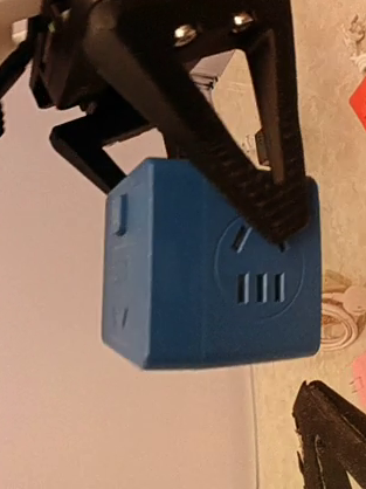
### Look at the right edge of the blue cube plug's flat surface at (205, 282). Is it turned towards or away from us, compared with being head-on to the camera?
away from us

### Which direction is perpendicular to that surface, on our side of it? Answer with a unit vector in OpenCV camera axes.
[0.36, -0.04, -0.93]

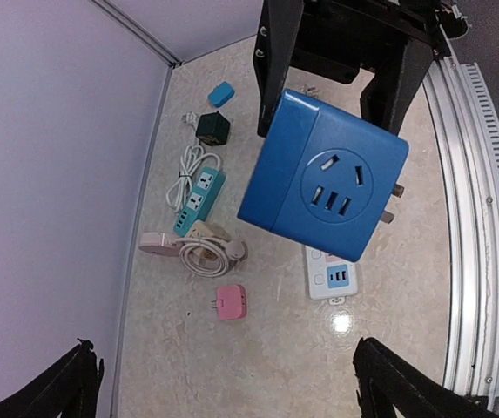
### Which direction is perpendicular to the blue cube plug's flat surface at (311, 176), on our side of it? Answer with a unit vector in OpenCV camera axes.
[-0.07, 0.28, -0.96]

